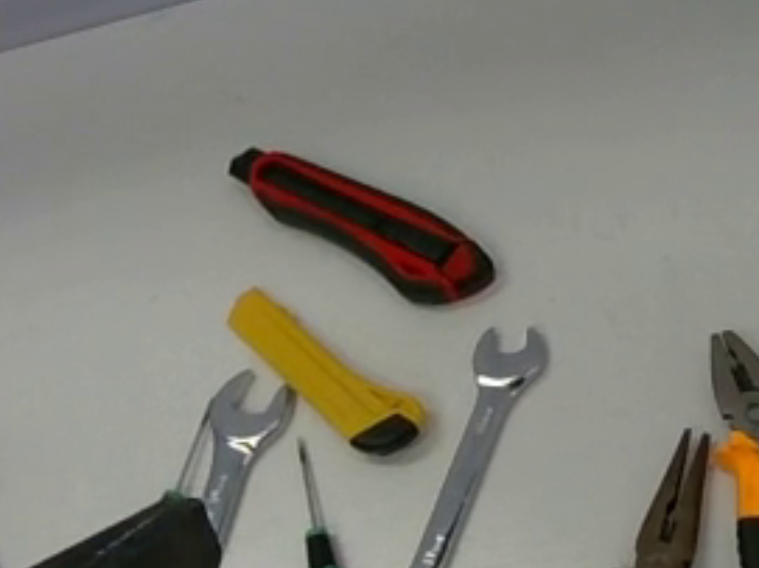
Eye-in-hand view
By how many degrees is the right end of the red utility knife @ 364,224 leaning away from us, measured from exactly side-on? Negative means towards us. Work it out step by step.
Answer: Ends: right 489,287; left 233,158
Axis, left to right (right, down, forward): (0.73, 0.39, -0.57)
Result: -37
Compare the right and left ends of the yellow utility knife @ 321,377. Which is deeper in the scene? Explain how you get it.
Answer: Ends: left 235,301; right 405,450
Axis, right to left (right, down, forward): (-0.60, -0.45, 0.66)
Result: Left.
